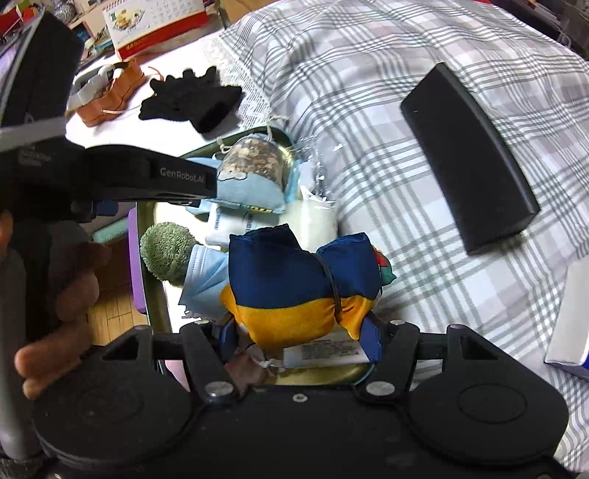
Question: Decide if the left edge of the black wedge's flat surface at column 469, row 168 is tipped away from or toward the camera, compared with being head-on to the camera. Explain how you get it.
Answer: Normal (right, down, forward): [-0.92, 0.05, -0.40]
Result: Away.

